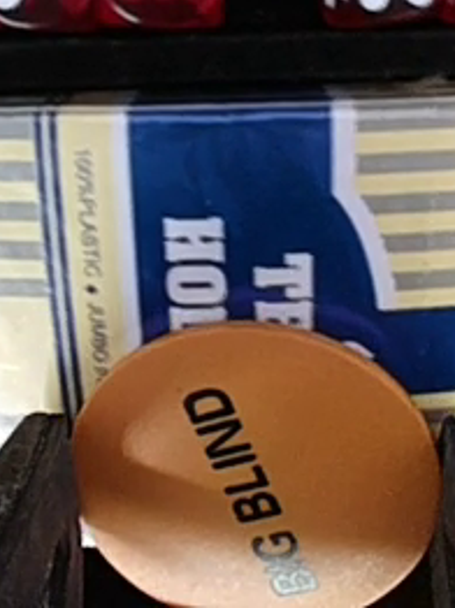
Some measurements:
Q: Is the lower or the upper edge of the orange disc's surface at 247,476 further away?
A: lower
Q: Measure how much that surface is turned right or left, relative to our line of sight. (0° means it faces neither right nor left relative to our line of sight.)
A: left by 5 deg
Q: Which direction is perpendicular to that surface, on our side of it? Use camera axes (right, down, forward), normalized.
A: (-0.10, 0.26, -0.96)
